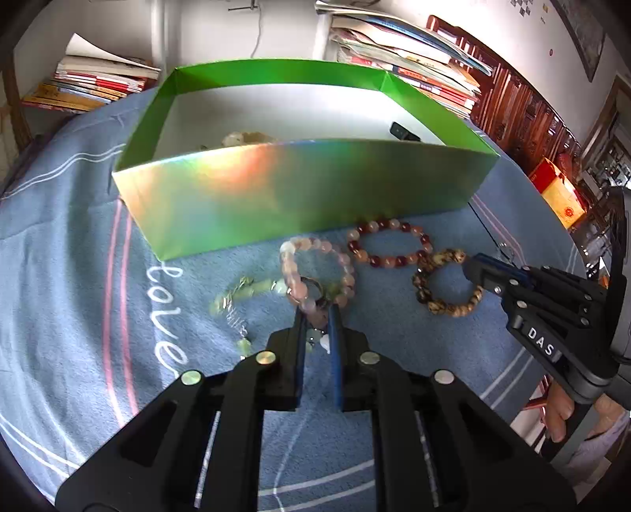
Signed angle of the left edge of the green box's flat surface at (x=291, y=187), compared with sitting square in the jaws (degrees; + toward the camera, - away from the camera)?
19
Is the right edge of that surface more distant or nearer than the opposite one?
More distant
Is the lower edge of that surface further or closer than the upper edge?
Further
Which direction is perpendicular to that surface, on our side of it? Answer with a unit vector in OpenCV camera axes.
[0.32, 0.83, -0.46]
